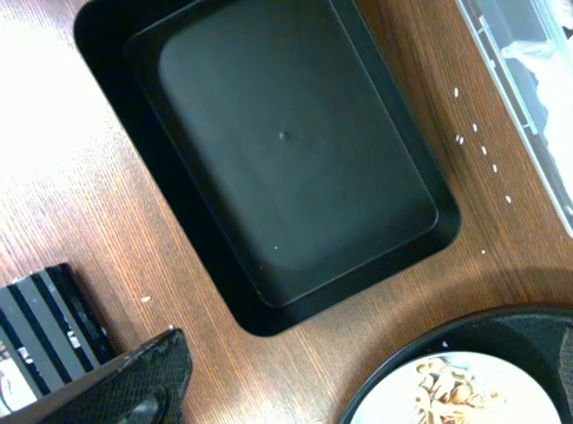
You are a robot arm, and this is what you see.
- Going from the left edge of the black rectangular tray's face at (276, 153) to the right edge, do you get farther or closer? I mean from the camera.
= closer
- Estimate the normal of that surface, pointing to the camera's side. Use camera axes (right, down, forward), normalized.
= x=-0.20, y=0.08, z=-0.98
